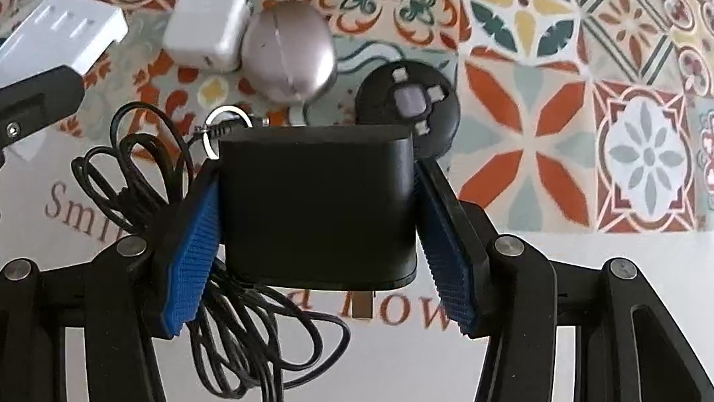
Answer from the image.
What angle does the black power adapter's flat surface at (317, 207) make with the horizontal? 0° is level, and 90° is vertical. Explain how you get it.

Normal (right, down, forward): x=-0.02, y=0.12, z=-0.99
Up: x=0.01, y=-0.16, z=-0.99
Result: 16 degrees

